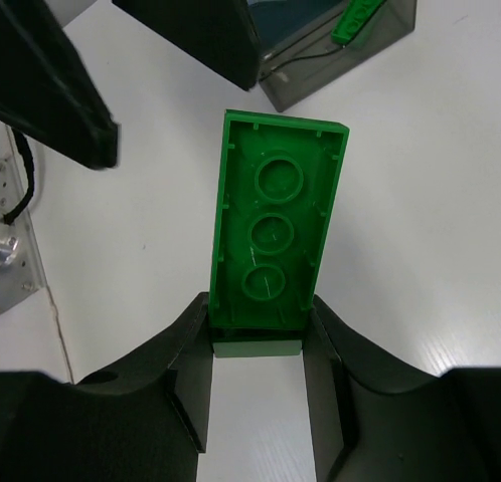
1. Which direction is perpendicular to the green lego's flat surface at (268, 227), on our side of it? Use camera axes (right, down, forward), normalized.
(0.02, 0.34, -0.94)
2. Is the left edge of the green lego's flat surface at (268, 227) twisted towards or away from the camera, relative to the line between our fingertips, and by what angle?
3° towards
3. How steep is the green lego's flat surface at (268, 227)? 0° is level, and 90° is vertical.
39°
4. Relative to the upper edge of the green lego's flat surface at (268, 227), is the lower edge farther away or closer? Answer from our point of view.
Farther away
